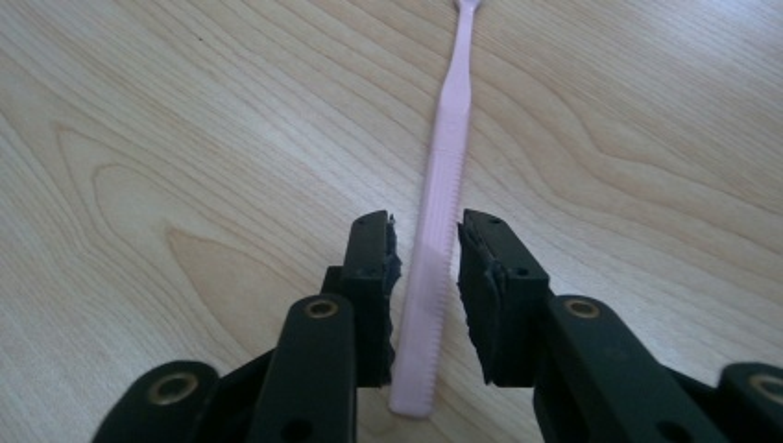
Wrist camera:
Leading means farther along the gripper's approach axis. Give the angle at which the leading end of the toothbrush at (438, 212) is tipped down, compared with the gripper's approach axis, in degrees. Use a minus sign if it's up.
-55
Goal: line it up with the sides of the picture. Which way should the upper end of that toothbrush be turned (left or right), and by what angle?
Turn it left by 8°.
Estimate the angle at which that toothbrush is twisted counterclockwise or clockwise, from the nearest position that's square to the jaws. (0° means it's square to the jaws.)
Clockwise by 12°.
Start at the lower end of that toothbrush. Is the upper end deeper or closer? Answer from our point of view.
Deeper.
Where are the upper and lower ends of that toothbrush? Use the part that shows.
(468, 0) and (409, 416)
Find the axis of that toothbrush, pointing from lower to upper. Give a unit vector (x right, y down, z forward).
(0.17, -0.94, 0.31)
